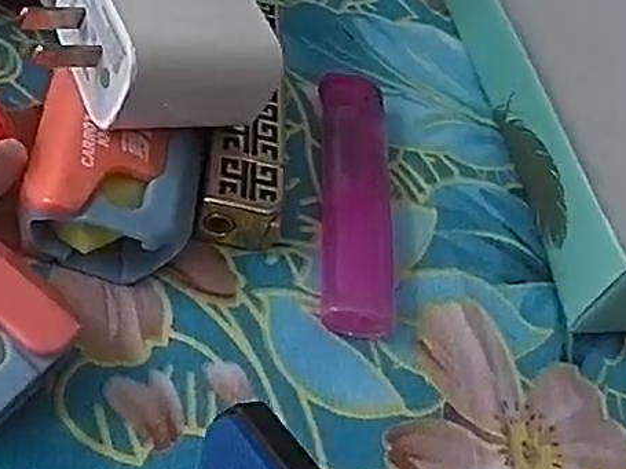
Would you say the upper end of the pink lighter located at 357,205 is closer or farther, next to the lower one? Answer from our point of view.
Farther.
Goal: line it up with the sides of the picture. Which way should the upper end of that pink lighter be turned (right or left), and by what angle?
Turn it right by 2 deg.
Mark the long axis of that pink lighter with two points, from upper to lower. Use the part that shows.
349,72 and 357,338
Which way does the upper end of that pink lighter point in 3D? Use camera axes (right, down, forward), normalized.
x=0.01, y=-0.81, z=0.58
